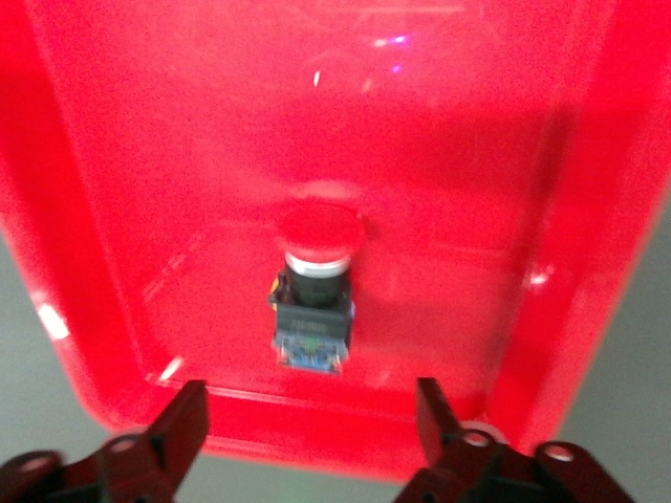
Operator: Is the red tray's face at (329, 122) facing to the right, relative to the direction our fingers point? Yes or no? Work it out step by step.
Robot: Normal (right, down, forward): [-0.15, 0.50, -0.86]
Fingers: [0.01, -0.08, 1.00]
Result: no
